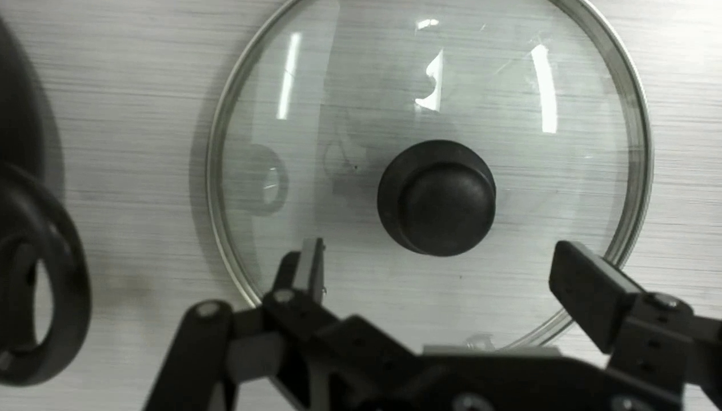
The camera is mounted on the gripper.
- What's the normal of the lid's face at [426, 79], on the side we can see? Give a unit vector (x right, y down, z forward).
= [0.00, 0.23, -0.97]
